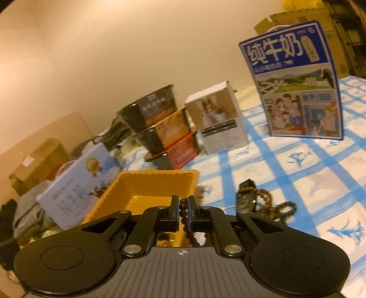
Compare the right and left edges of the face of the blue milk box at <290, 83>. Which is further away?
the left edge
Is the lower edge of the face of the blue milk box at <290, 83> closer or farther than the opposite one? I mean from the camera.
farther
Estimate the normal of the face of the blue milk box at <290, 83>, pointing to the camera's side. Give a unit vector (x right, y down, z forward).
x=-0.72, y=0.54, z=-0.44
